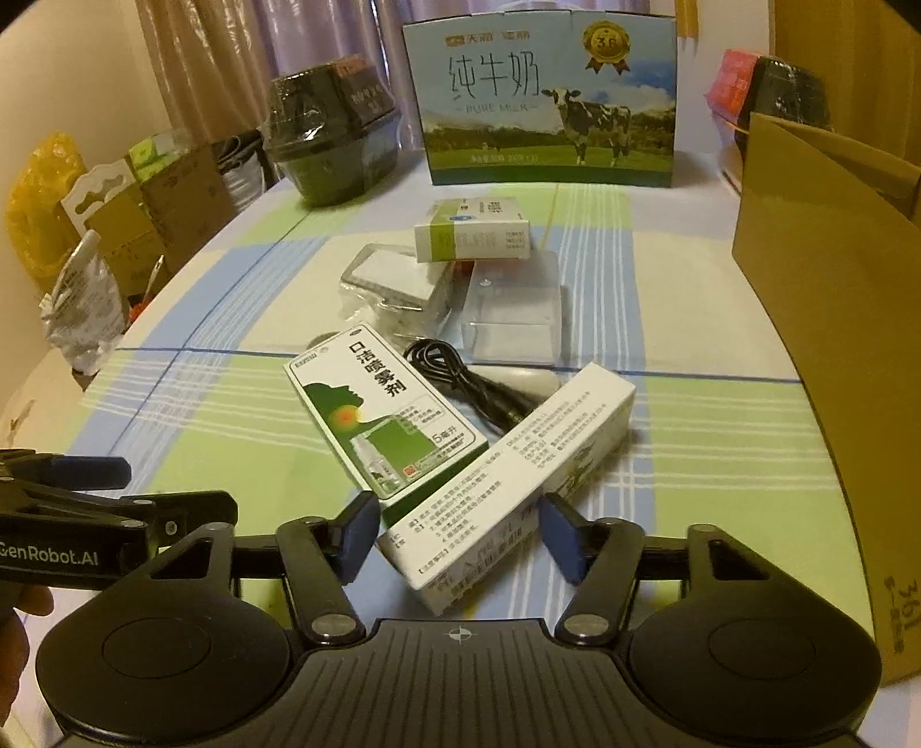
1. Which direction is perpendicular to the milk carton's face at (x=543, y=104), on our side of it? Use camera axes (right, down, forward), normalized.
(-0.20, 0.72, -0.67)
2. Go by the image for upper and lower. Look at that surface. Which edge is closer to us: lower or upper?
The upper edge
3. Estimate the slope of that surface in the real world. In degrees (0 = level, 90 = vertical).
90 deg
